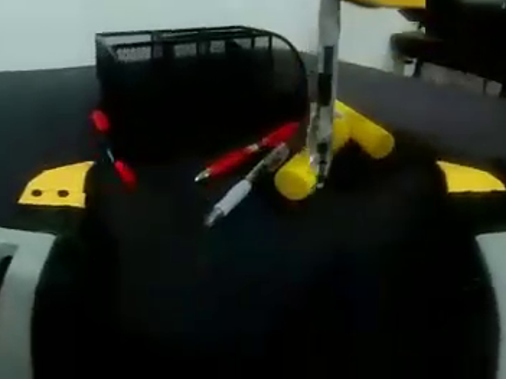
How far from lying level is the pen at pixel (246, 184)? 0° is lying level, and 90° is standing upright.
1°.

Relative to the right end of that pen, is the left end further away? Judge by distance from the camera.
No.

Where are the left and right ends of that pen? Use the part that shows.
(204, 223) and (286, 144)

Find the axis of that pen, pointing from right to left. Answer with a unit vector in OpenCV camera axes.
x=-0.47, y=0.51, z=-0.73

